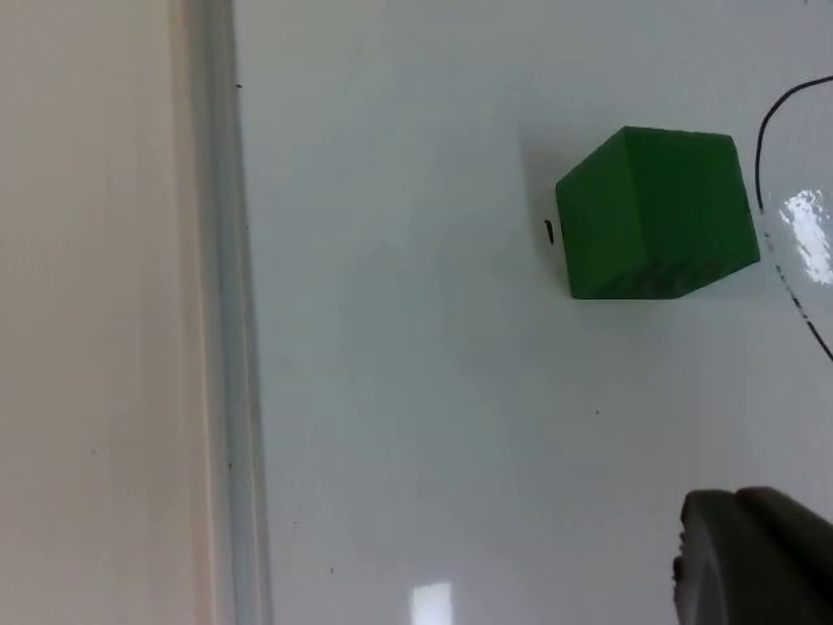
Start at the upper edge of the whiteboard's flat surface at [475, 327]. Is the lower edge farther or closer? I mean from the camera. closer
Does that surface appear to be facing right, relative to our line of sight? yep
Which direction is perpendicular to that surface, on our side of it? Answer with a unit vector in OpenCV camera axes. [0.31, -0.31, -0.90]
